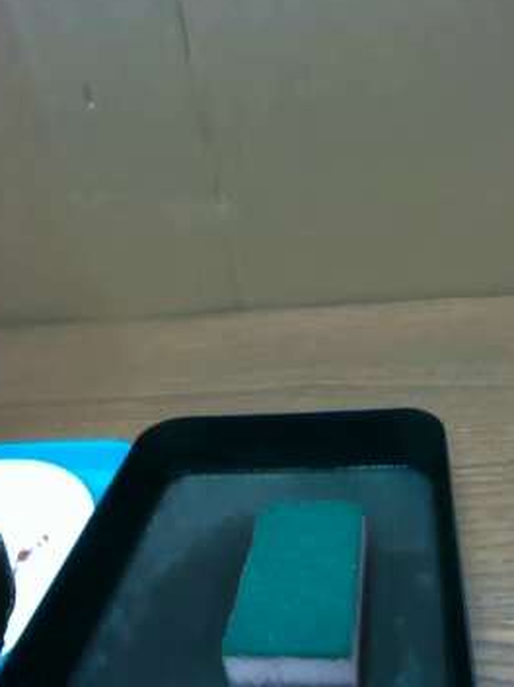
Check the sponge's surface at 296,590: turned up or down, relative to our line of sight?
up

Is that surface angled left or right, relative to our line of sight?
left

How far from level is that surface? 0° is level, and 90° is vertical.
1 degree

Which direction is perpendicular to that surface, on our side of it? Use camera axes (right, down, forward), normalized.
x=-0.18, y=-0.88, z=-0.43

